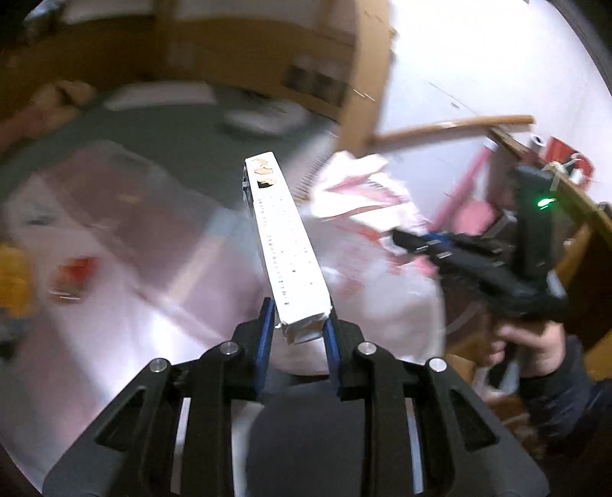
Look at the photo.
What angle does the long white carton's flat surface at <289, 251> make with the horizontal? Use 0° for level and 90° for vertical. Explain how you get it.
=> Normal (right, down, forward): (-0.06, -0.60, -0.80)
Up: (0.32, -0.65, -0.69)
Result: 23 deg.
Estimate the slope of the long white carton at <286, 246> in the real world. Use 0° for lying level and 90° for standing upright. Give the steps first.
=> Ends: lower <313, 339>; upper <260, 154>
Axis, upper to lower (right, down, forward): (0.27, 0.76, -0.59)
Up: (0.32, -0.65, -0.69)
Result: 0 deg.
